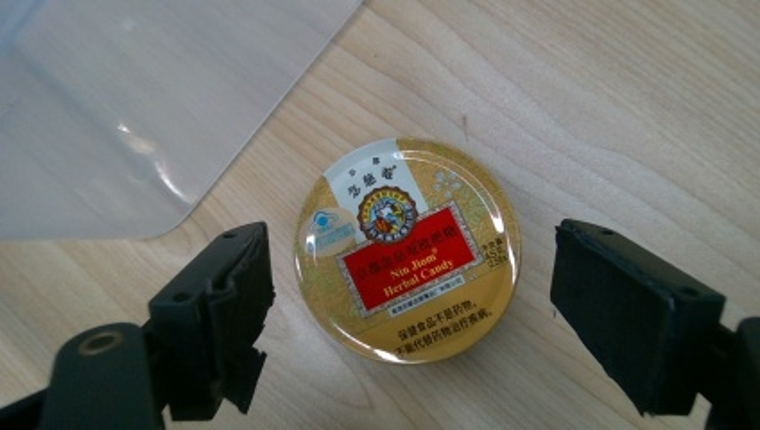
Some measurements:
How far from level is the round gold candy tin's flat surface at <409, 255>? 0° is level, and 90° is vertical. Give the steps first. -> Normal (right, down, forward): x=-0.09, y=-0.10, z=-0.99
Up: x=-0.09, y=-0.10, z=-0.99
Result: 0 deg
